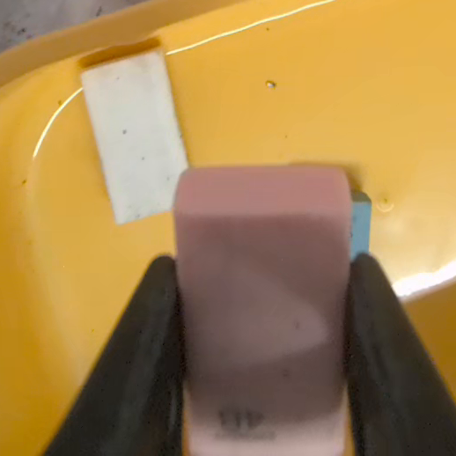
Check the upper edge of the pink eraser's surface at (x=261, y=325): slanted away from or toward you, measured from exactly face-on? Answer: toward
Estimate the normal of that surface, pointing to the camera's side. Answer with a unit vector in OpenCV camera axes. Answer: (0.03, 0.58, -0.82)
